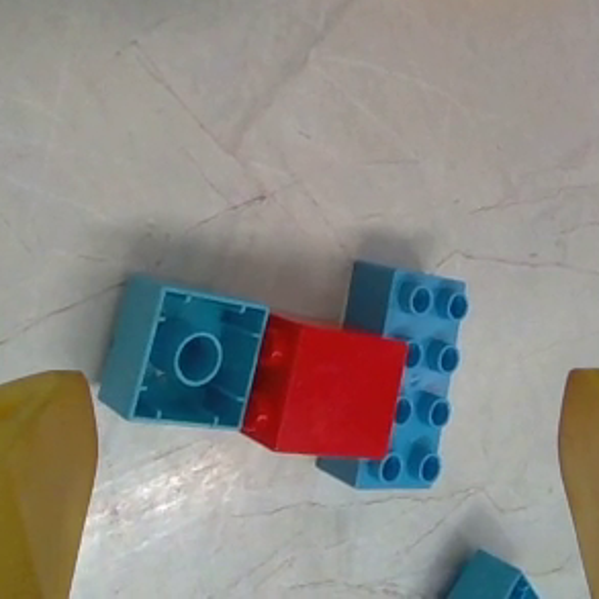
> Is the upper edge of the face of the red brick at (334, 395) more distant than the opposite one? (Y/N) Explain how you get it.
Normal (right, down, forward): (0.57, 0.17, -0.80)
Result: N
